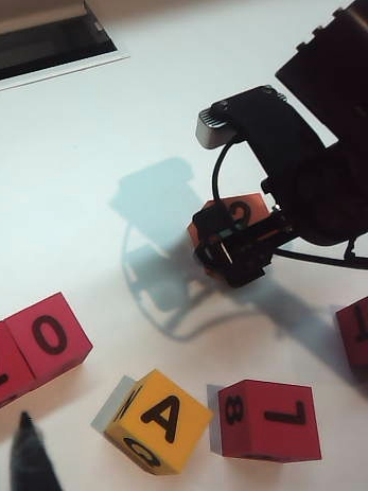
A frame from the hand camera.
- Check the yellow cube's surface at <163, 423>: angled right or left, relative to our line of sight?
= right
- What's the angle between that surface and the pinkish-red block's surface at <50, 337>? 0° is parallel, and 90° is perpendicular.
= 1 deg
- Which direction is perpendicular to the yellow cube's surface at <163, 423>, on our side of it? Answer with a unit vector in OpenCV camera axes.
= [0.34, -0.44, -0.83]
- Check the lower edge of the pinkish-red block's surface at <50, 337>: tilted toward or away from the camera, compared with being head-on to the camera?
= toward
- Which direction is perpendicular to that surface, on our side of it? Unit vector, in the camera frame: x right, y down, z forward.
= [0.35, -0.45, -0.82]
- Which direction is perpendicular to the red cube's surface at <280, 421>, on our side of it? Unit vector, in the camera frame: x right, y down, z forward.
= [0.33, -0.44, -0.84]
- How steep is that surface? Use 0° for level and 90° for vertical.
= 1 deg
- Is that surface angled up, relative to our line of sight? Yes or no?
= yes
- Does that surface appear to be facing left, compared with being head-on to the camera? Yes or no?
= no
